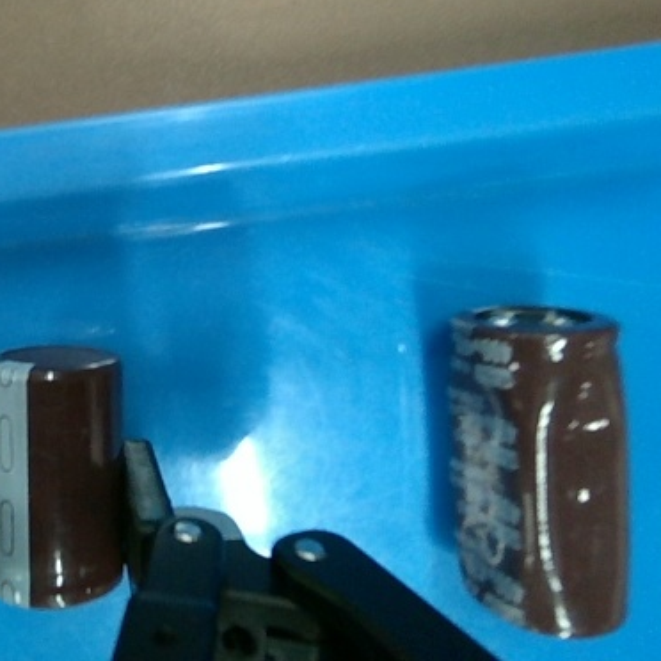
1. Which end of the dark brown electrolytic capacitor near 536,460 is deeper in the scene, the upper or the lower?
The lower end
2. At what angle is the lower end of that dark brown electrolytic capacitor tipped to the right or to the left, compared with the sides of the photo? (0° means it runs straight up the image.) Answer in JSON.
{"direction": "right", "degrees": 3}
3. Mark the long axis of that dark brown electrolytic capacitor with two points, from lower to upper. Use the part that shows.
546,633 and 527,306
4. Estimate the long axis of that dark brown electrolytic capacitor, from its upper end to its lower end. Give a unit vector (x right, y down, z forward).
x=0.05, y=0.98, z=0.21
